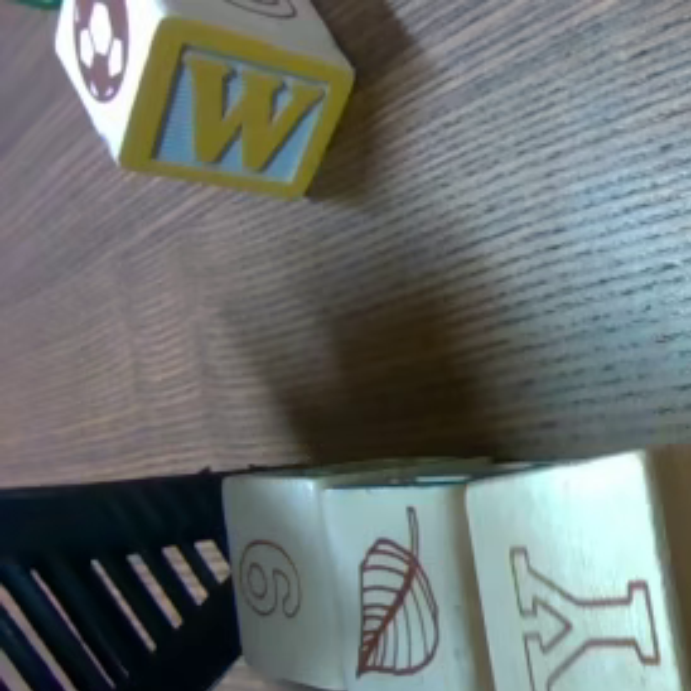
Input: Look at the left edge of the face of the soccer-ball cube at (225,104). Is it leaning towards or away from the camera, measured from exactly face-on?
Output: towards the camera
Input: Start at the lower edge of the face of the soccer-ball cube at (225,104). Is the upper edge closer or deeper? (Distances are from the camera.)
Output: closer
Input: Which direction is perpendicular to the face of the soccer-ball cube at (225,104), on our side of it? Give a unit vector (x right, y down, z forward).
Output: [0.36, 0.72, -0.60]
